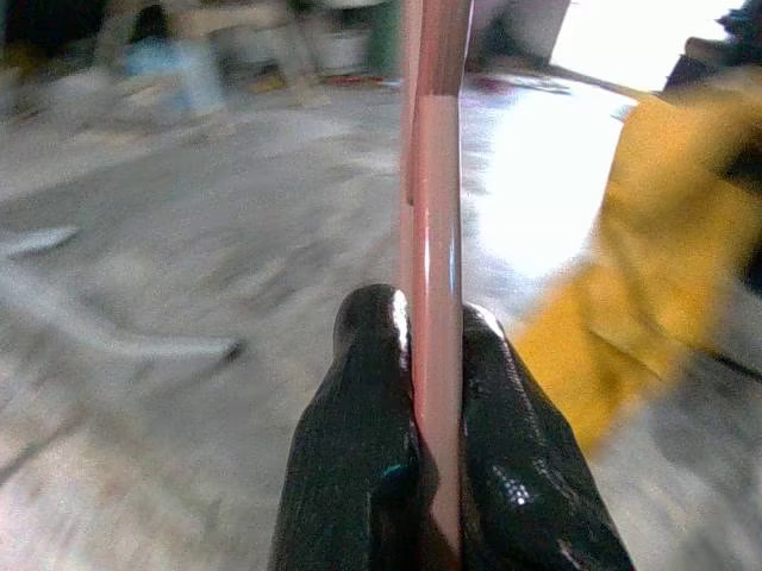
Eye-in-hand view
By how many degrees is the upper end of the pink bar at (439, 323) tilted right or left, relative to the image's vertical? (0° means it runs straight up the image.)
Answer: left by 1°
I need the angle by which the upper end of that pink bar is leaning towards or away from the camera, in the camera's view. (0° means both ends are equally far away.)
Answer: away by 18°
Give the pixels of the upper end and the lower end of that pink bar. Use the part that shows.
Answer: (433, 95) and (444, 568)
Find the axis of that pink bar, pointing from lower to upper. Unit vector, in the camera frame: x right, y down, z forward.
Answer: [0.02, -0.95, 0.32]
